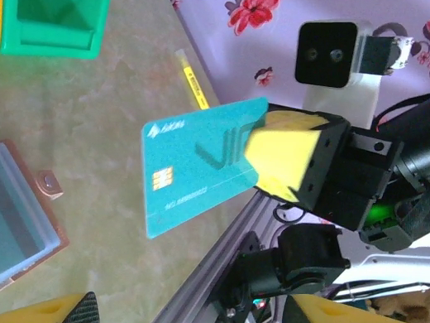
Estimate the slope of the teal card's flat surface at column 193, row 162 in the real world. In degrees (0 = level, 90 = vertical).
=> 40°
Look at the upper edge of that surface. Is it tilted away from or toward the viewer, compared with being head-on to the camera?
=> toward
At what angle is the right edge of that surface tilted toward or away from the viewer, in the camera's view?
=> 48° away
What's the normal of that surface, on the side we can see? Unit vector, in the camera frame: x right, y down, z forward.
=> [0.75, 0.27, -0.60]
